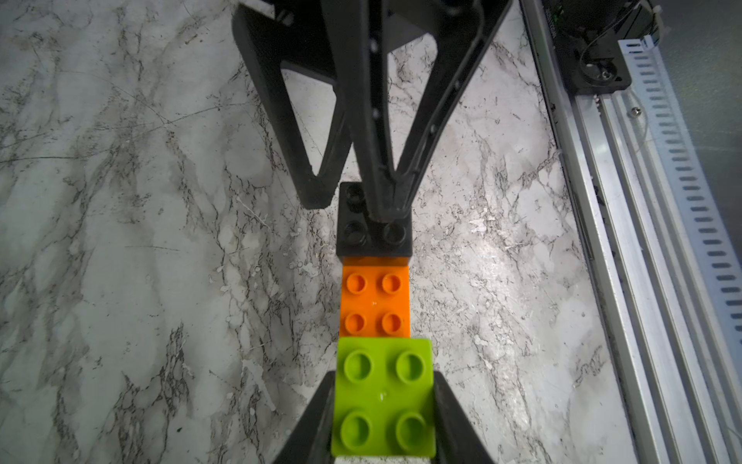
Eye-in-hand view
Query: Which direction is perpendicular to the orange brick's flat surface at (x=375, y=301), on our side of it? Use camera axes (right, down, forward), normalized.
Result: [-0.02, -0.41, -0.91]
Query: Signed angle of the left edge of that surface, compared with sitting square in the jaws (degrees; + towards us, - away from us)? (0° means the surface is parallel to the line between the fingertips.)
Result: 1
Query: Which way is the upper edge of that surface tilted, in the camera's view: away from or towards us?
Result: Away.
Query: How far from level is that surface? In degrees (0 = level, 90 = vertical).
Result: 6 degrees.
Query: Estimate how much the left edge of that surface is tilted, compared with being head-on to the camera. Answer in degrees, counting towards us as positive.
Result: 0
